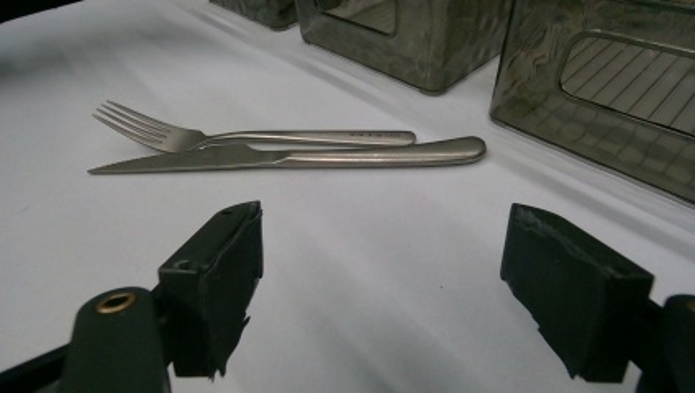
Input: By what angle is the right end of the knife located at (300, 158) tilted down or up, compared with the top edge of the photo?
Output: Up by 1°.
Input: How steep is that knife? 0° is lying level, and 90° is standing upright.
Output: 0°.
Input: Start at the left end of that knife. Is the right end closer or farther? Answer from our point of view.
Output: Closer.
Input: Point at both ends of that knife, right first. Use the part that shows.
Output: (485, 154) and (88, 163)
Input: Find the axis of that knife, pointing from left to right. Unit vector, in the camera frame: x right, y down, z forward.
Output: x=0.99, y=-0.01, z=-0.13
